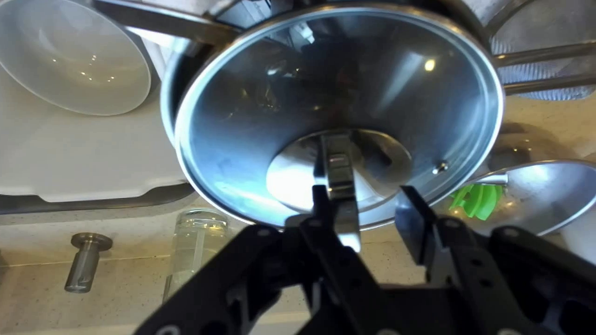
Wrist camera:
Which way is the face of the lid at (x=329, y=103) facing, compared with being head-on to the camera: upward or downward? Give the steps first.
Normal (right, down, forward): [0.02, 0.68, -0.73]
Result: down

